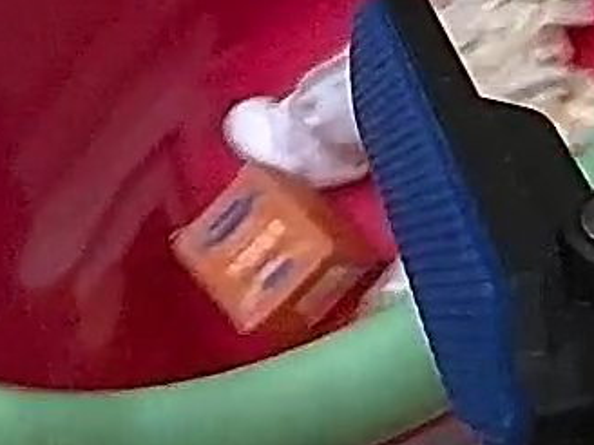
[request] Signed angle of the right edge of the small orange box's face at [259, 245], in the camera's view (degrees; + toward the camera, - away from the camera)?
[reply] 21
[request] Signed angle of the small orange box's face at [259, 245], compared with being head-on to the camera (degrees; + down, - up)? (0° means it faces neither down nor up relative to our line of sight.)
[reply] -24
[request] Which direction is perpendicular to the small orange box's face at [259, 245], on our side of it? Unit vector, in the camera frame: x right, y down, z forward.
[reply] (-0.30, -0.40, -0.87)
